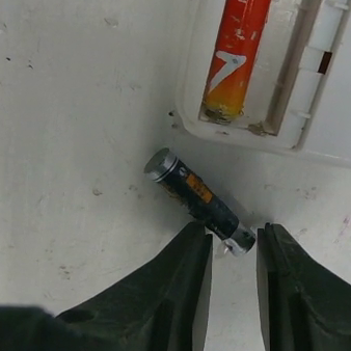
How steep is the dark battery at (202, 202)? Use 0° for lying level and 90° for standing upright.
3 degrees
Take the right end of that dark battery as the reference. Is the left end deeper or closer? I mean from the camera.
Closer
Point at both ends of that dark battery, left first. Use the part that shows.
(154, 155) and (250, 249)
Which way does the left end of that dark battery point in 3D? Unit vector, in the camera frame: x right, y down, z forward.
(-0.66, -0.65, -0.37)
